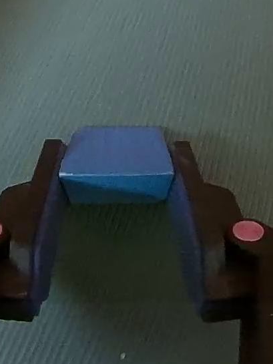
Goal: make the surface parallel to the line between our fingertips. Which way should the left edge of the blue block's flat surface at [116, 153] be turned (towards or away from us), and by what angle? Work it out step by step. Normal (right, down, forward): (0.01, -0.82, -0.57)
Line between the fingertips: (1.00, -0.01, 0.06)
Result: Turn it towards us by 1°.
